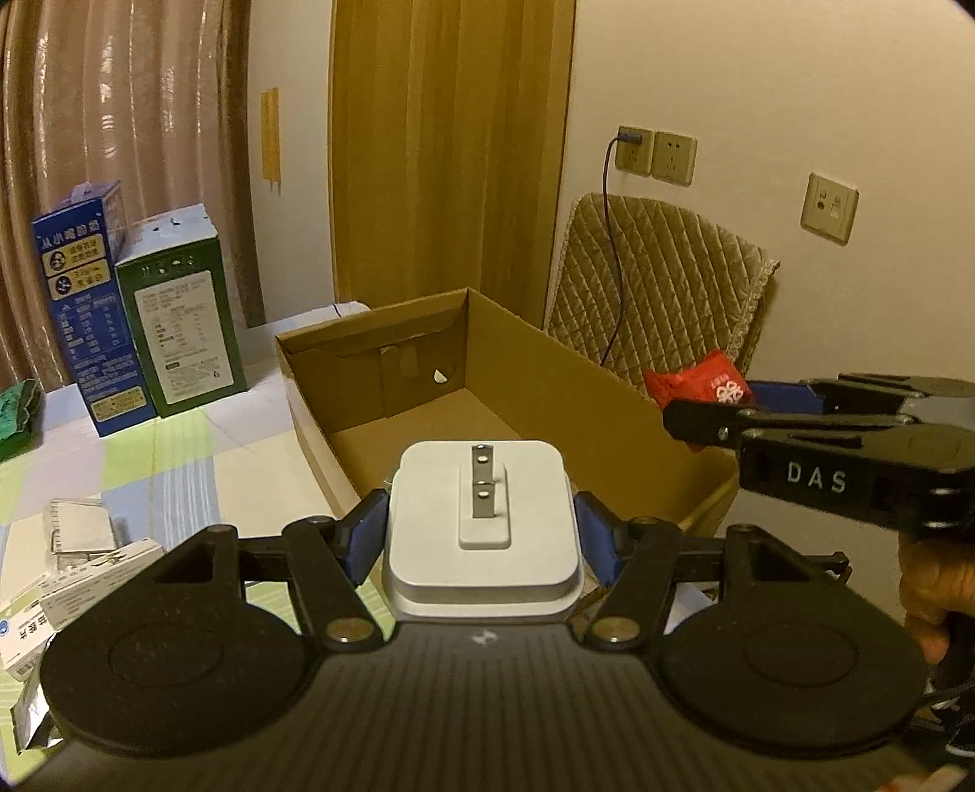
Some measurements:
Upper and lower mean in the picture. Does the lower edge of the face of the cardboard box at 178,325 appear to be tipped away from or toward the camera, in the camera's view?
away

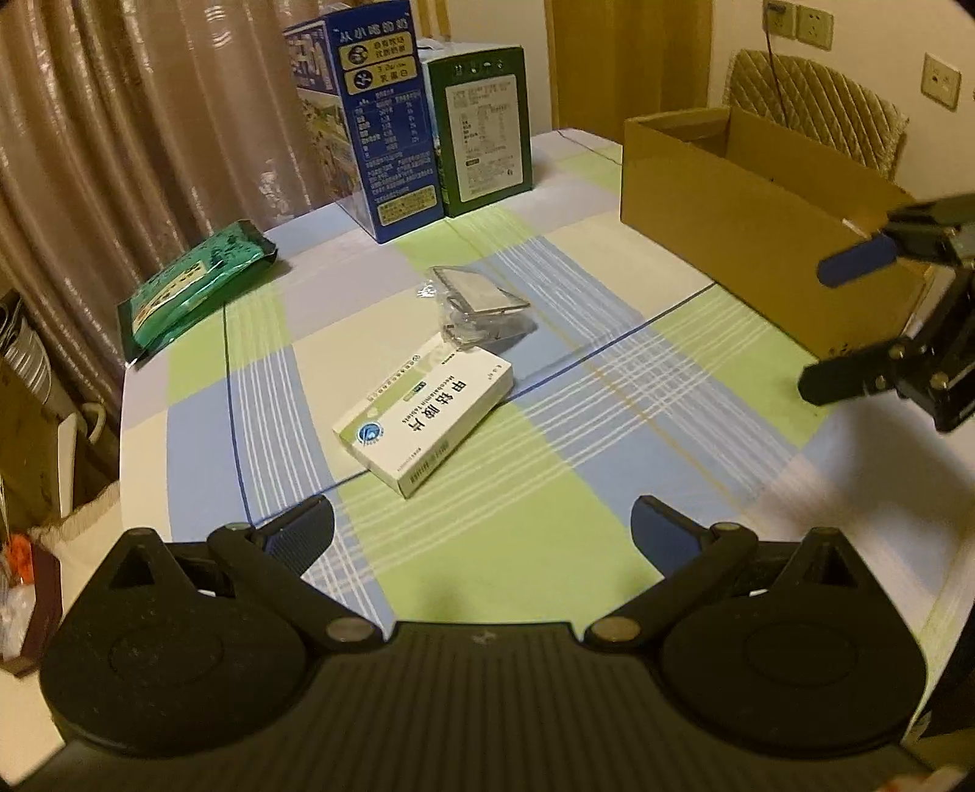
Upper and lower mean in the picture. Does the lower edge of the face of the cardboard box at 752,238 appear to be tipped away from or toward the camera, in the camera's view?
away

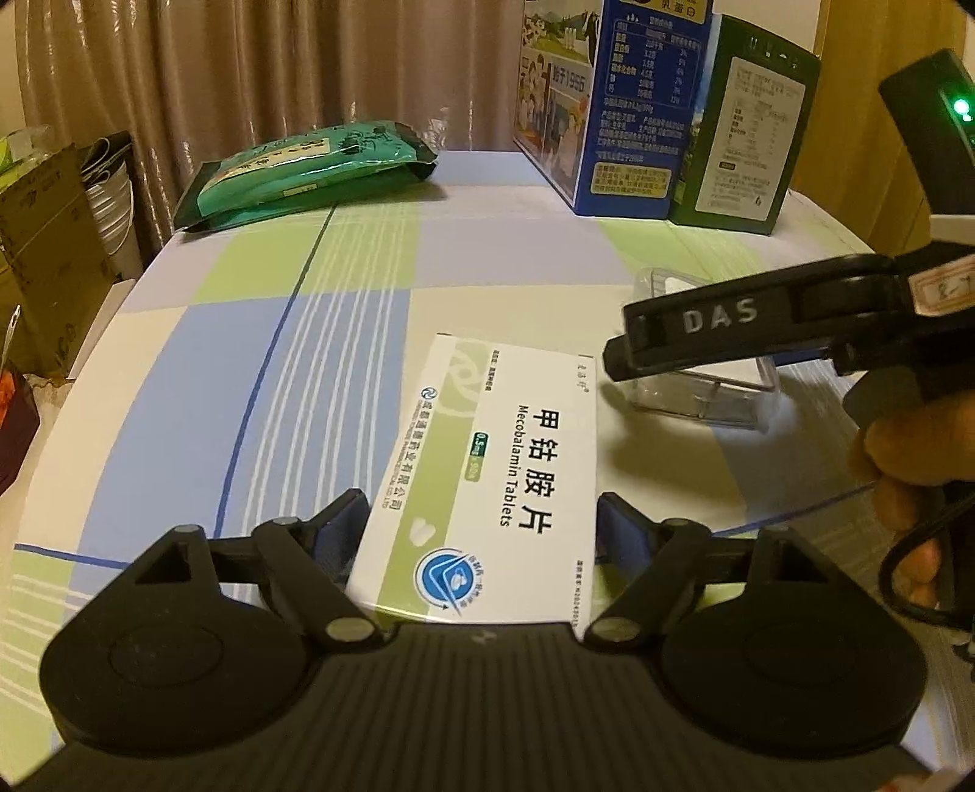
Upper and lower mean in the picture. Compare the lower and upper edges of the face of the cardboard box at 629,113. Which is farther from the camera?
lower

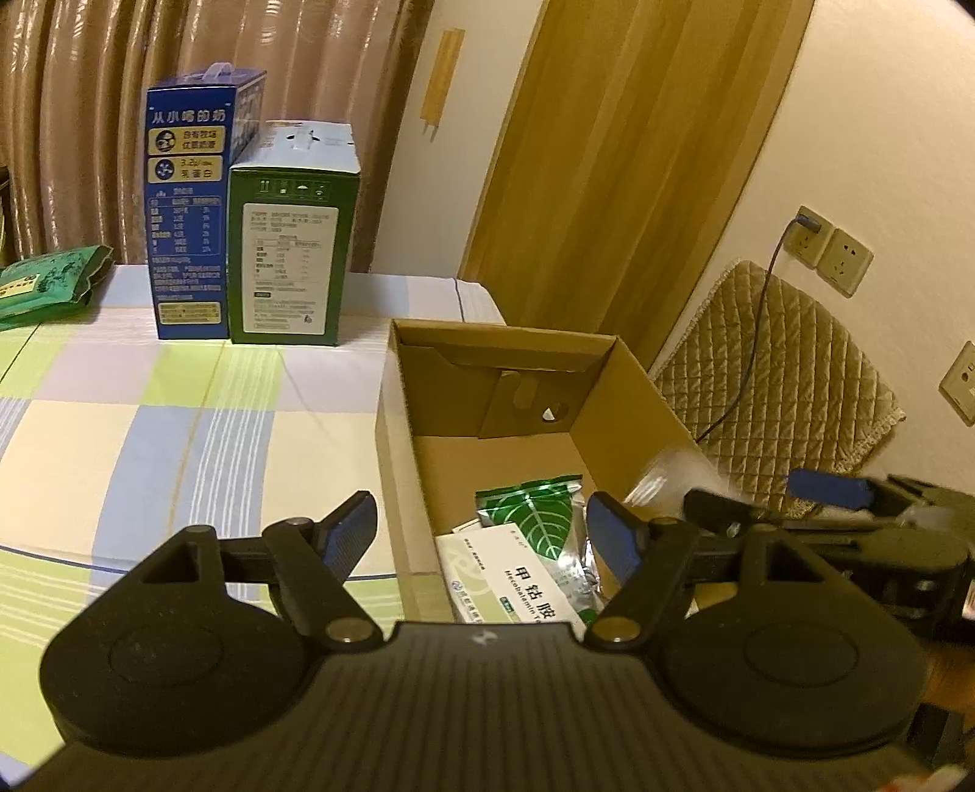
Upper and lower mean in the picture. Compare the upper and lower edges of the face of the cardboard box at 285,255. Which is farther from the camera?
lower

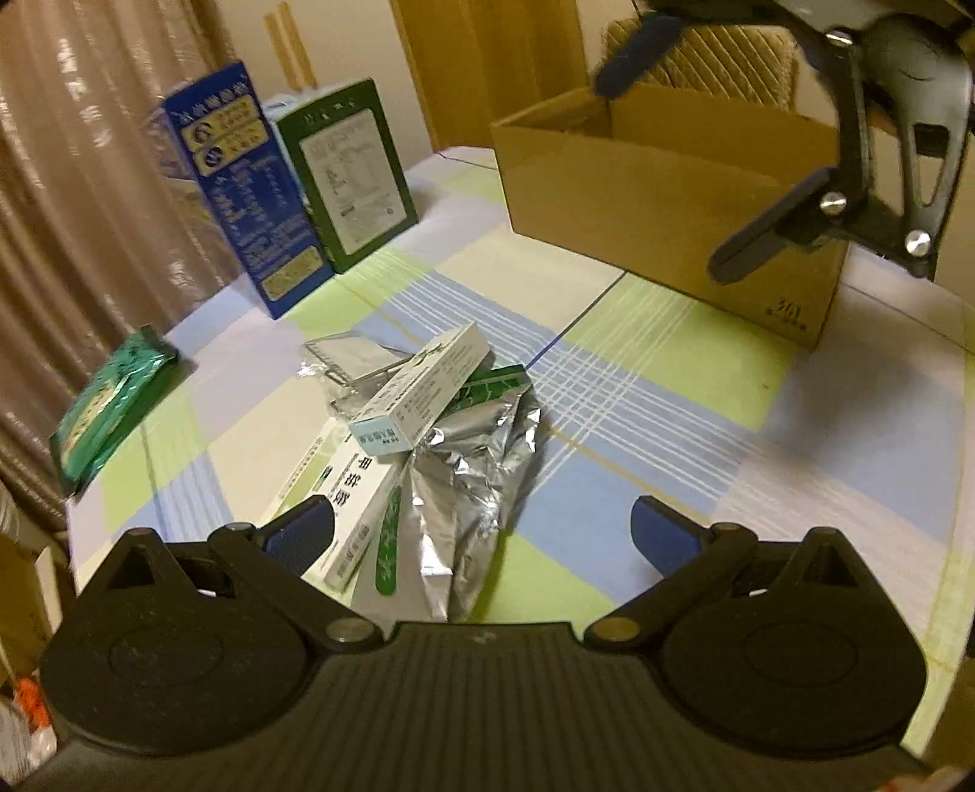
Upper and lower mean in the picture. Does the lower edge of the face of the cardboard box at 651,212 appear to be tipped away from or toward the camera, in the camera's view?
away

